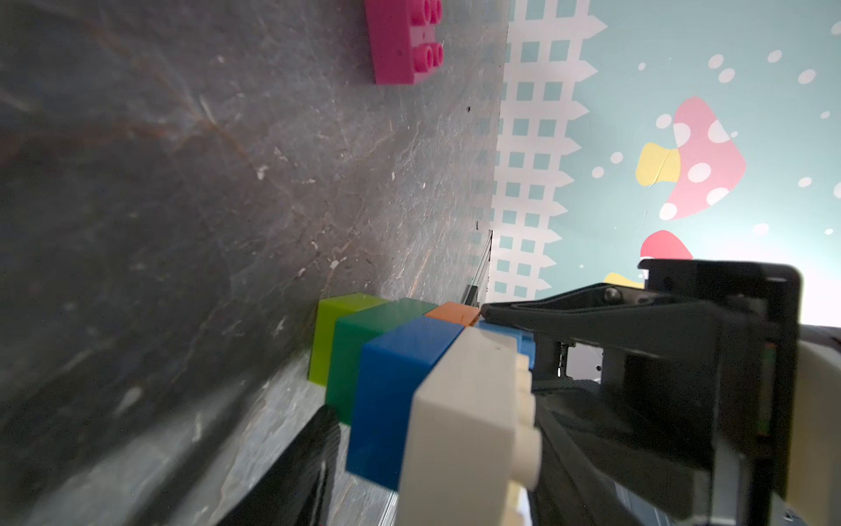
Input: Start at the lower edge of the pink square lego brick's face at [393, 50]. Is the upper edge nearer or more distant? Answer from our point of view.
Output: Nearer.
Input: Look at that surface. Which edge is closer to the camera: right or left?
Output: Right.
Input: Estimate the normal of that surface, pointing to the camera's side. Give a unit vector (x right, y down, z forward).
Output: (-0.25, 0.65, -0.72)
